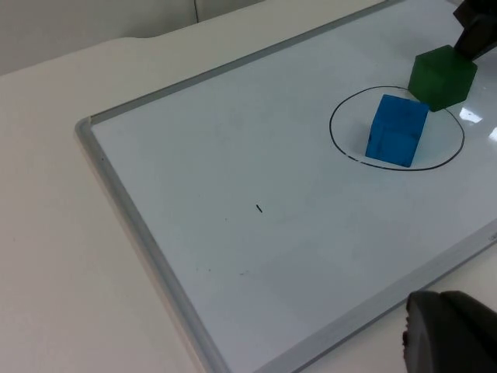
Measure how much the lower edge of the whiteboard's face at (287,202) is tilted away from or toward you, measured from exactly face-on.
40 degrees toward me
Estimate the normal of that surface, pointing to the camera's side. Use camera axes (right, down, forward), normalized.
[-0.05, -0.66, -0.75]
